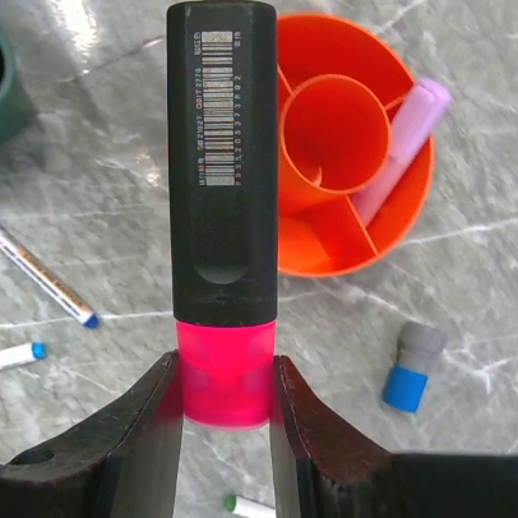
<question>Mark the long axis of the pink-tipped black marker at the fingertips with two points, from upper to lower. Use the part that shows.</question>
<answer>(223, 0) and (225, 427)</answer>
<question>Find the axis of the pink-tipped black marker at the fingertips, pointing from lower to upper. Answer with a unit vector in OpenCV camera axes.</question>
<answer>[0.01, -0.98, -0.21]</answer>
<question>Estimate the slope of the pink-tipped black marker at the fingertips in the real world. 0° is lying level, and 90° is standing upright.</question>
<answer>13°</answer>
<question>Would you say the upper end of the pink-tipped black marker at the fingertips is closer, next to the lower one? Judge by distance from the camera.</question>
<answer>Yes</answer>
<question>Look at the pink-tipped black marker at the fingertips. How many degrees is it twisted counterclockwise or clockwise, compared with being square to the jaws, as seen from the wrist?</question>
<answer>1° clockwise</answer>
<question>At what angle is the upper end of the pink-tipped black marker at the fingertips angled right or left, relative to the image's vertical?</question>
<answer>0°</answer>
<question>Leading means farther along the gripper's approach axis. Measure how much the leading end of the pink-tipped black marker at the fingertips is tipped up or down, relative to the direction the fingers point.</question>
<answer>57° up</answer>
